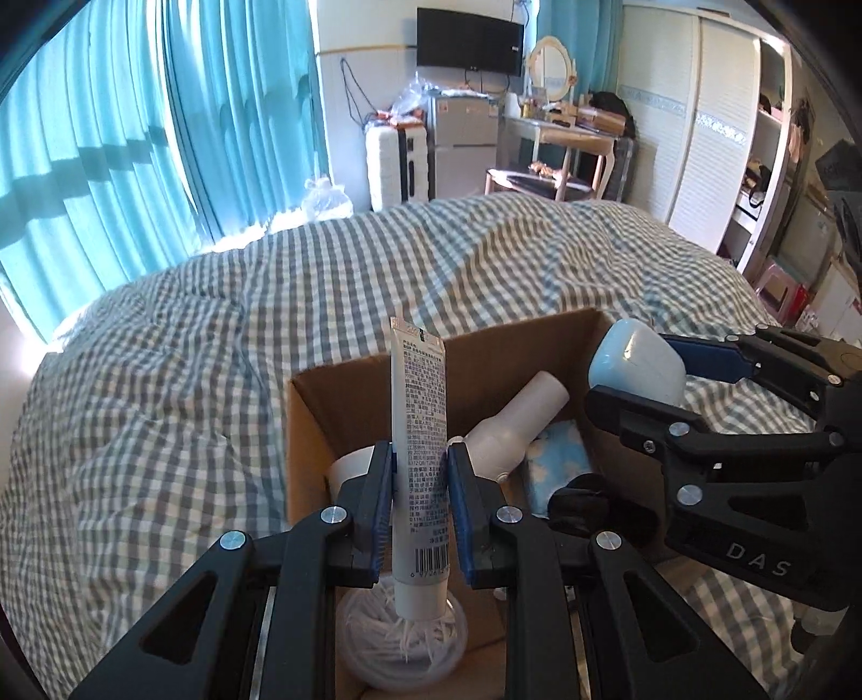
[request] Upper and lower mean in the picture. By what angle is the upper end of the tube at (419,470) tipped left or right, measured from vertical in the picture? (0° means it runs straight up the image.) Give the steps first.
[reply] Ends: upper (415,317); lower (424,620)
Result: 2° left
